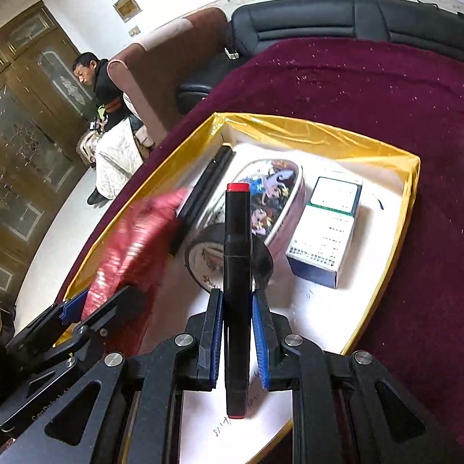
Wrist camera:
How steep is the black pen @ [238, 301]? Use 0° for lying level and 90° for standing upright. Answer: 26°
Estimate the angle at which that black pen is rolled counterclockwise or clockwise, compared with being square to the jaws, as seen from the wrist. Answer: CCW by 1°
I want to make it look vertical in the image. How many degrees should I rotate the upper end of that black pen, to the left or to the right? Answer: 0°
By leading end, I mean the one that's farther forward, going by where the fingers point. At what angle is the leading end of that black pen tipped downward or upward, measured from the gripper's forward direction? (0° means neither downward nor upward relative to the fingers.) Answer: up by 72°
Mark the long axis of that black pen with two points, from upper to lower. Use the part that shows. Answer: [237, 182] and [238, 418]
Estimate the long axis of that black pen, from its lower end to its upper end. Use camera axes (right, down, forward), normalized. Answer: x=-0.01, y=-1.00, z=0.07
